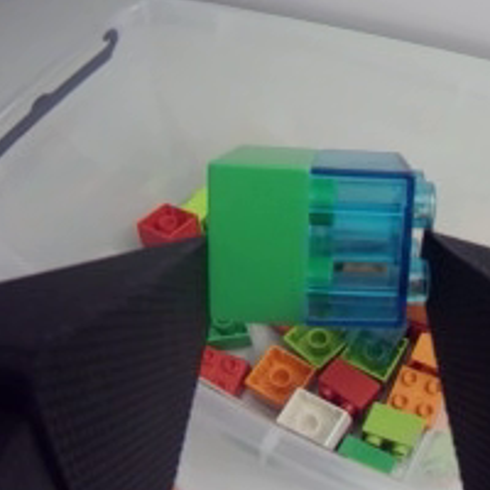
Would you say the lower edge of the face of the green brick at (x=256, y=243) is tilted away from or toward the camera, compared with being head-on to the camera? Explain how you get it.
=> Normal (right, down, forward): x=-0.20, y=0.24, z=-0.95
Result: away from the camera
